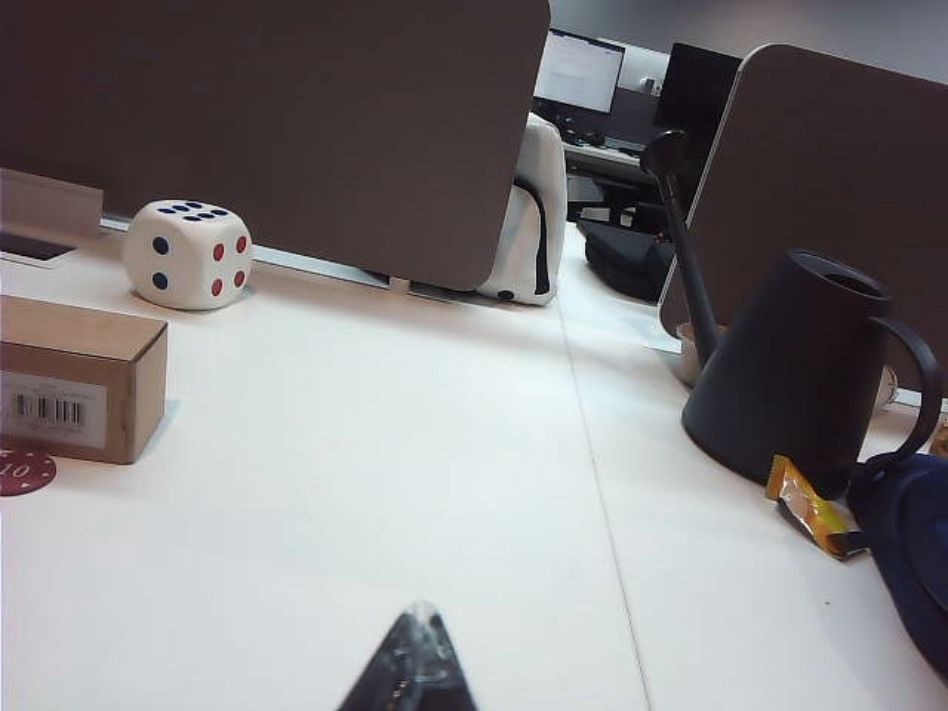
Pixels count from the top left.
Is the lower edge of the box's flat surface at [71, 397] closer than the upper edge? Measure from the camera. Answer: no
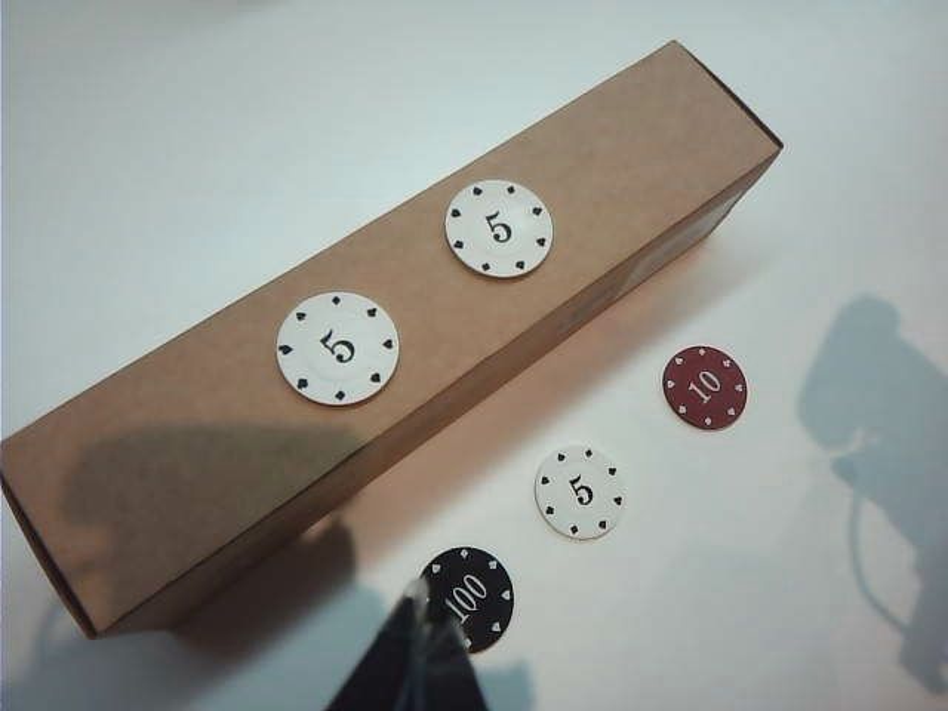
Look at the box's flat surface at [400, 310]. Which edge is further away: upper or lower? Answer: the upper edge
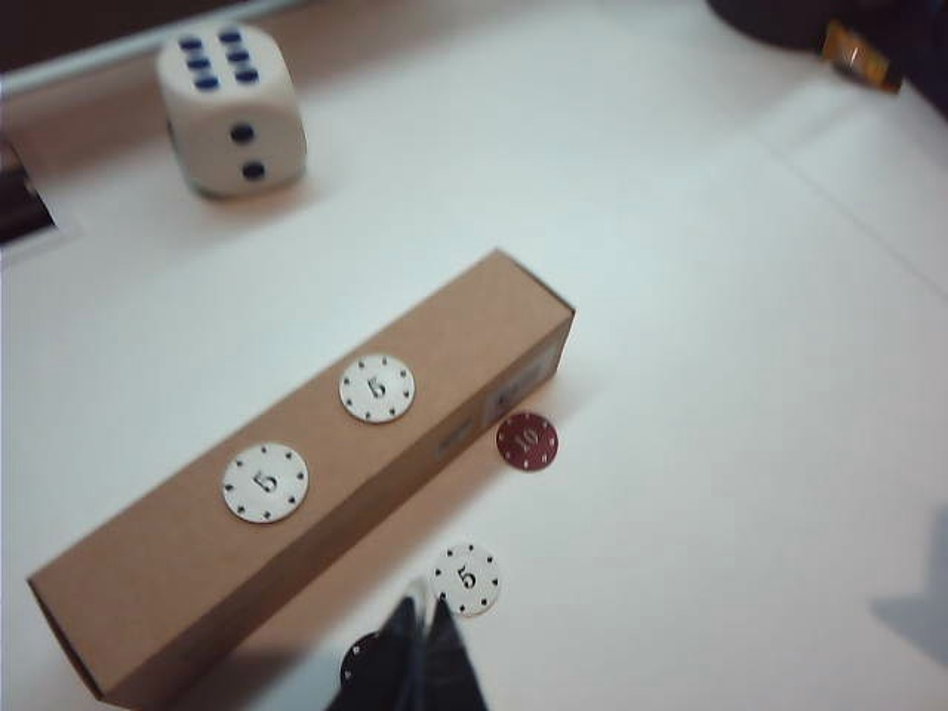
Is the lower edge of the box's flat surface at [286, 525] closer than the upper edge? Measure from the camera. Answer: yes
